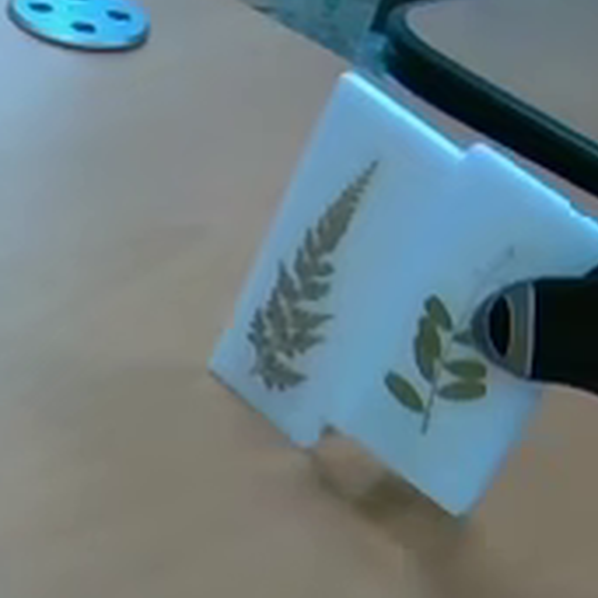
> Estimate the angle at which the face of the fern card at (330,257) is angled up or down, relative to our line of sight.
8° down
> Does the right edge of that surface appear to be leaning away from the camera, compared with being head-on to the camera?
no
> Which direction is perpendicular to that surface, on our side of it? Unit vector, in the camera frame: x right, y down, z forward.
[-0.61, 0.13, -0.78]
